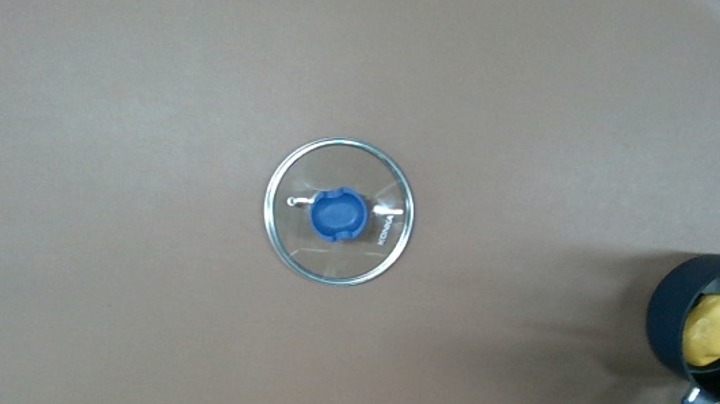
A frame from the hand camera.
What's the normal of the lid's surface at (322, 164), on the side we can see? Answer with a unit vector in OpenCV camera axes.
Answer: x=0.00, y=0.01, z=-1.00
